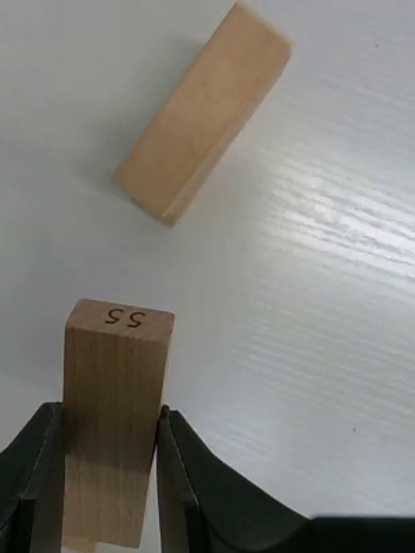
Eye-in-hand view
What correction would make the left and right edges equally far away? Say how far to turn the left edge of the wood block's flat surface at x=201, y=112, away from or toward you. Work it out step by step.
Normal (right, down, forward): (-0.11, 0.13, -0.98)
Result: turn it toward me by 8 degrees
